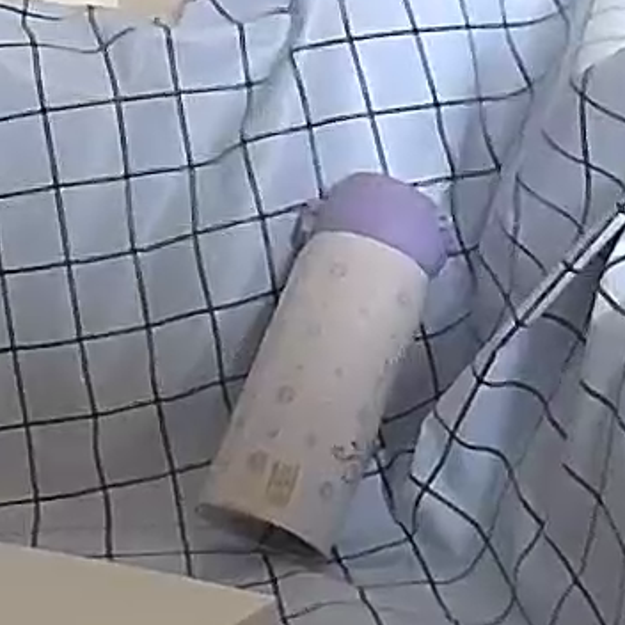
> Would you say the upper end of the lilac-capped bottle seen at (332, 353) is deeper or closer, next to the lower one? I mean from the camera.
Deeper.
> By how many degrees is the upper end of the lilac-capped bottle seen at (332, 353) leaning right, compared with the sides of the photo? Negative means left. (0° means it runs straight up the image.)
21
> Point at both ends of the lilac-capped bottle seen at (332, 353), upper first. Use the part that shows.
(398, 180) and (265, 528)
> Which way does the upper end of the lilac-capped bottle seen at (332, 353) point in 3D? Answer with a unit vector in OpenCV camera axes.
(0.33, -0.86, 0.39)
